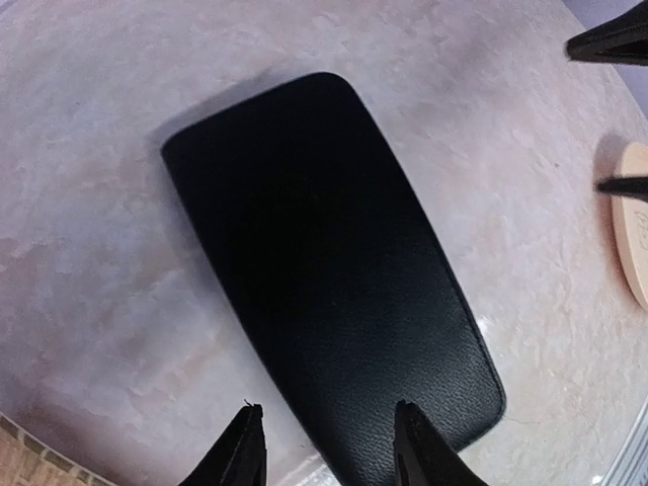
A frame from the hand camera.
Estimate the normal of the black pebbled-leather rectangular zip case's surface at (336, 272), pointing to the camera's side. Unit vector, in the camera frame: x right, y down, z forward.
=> x=0.11, y=-0.12, z=-0.99
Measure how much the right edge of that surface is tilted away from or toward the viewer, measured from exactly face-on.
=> Away by 8 deg.
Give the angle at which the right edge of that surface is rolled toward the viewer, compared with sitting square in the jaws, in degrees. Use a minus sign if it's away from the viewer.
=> -7
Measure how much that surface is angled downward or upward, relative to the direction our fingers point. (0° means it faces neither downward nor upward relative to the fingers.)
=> Up by 33 deg.
